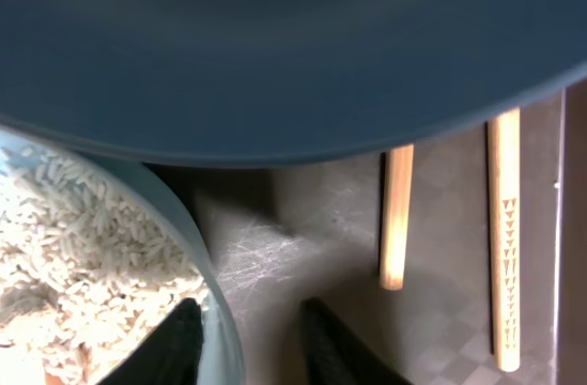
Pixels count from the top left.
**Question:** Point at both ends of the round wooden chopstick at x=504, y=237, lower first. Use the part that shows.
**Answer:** x=507, y=371 and x=501, y=111

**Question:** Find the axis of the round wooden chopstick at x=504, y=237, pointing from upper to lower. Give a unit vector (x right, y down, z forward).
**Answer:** x=0.21, y=0.92, z=0.33

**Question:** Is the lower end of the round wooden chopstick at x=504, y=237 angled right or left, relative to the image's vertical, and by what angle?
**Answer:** 1 degree right.

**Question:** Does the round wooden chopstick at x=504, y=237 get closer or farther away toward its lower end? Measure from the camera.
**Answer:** Farther away.

